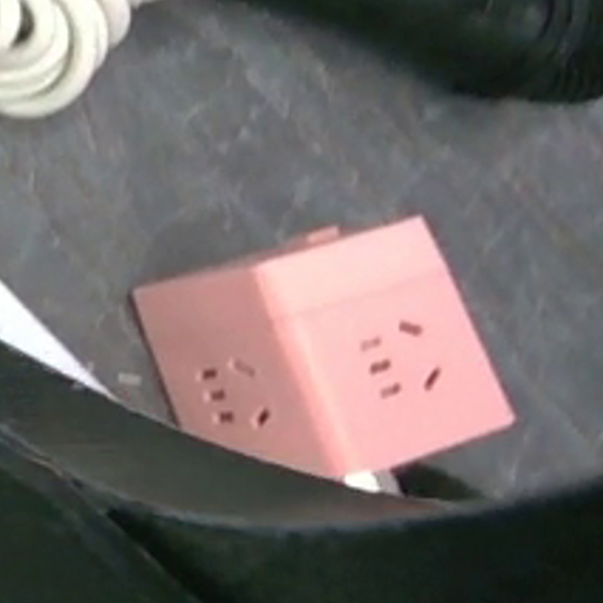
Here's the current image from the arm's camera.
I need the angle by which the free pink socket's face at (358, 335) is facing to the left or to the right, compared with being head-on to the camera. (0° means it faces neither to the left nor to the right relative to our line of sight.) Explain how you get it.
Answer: Normal (right, down, forward): (0.66, -0.15, -0.74)
Result: To the right by 43°
